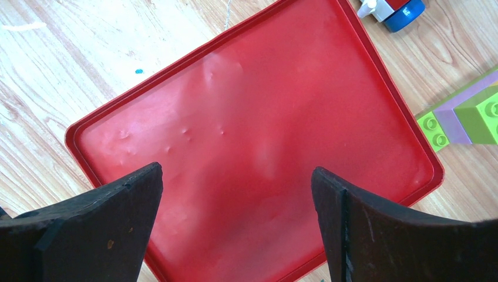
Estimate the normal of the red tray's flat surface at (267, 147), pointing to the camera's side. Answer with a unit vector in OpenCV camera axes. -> x=0.06, y=0.03, z=-1.00
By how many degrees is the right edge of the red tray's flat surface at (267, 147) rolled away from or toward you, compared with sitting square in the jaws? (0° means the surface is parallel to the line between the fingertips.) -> away from me by 4°
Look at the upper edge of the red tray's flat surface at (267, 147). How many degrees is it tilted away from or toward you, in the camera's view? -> toward me by 3°
